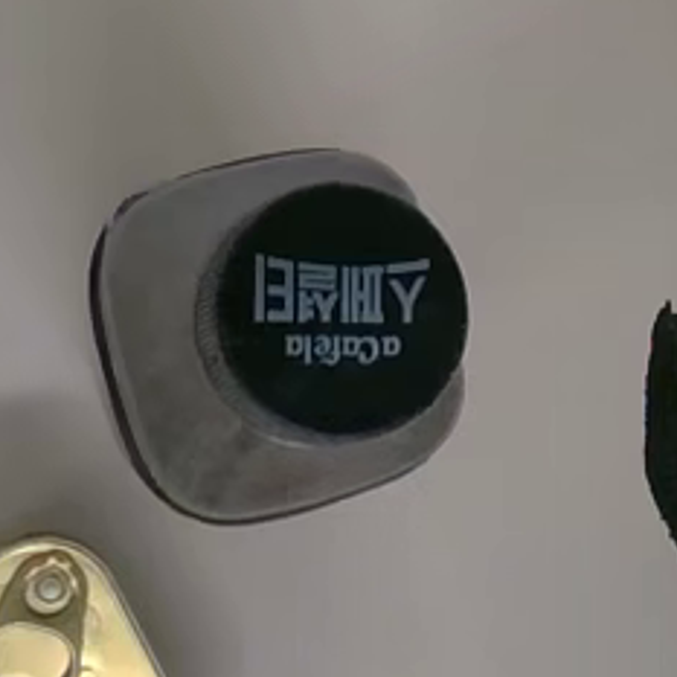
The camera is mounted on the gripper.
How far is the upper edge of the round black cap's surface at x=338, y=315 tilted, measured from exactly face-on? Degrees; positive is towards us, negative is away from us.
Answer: -4
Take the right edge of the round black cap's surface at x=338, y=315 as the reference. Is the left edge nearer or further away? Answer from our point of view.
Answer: nearer
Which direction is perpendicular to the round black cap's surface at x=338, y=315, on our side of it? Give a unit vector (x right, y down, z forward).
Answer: (0.23, -0.05, -0.97)
